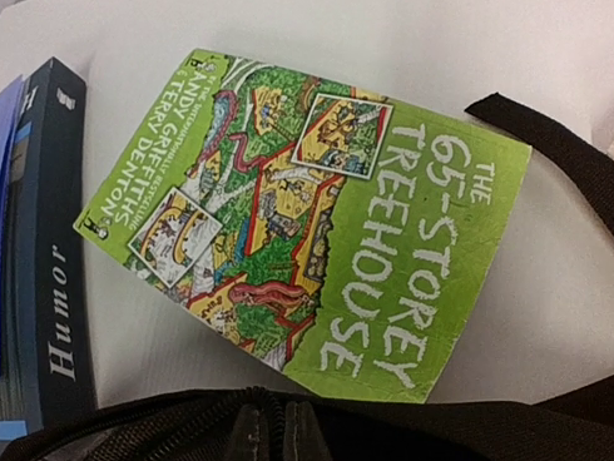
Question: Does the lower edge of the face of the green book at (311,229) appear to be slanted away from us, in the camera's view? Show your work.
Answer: Normal (right, down, forward): (-0.27, -0.32, -0.91)
Result: no

